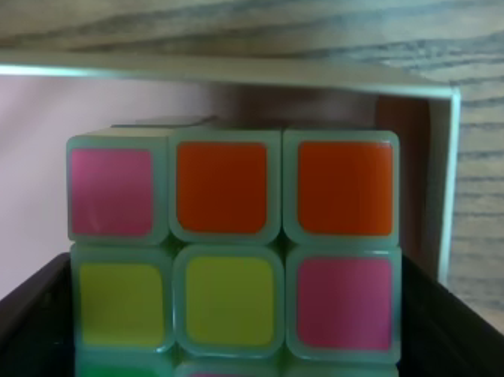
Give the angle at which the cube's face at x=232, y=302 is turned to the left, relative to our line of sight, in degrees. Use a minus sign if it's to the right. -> 6
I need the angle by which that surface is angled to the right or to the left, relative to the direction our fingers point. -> To the left by 6 degrees
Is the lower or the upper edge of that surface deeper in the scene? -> The lower edge
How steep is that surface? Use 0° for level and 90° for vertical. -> 7 degrees
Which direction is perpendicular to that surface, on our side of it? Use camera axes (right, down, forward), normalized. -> [-0.05, 0.18, -0.98]
